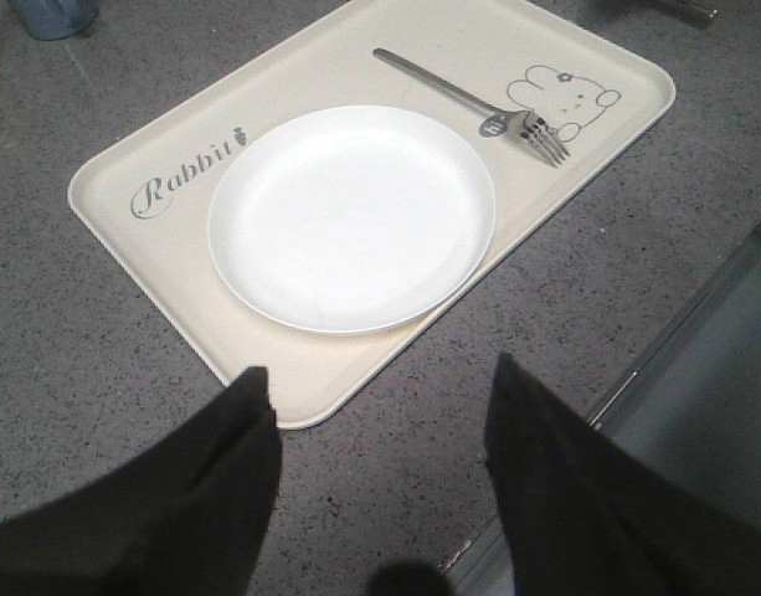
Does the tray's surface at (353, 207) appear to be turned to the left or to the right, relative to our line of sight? to the left
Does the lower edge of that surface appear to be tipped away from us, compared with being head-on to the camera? nope
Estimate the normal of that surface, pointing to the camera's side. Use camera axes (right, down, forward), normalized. [-0.09, -0.52, -0.85]
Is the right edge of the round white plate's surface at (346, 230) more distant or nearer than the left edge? nearer
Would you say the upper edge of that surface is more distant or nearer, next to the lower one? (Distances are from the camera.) more distant
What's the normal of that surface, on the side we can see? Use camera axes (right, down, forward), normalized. [-0.09, -0.49, -0.87]
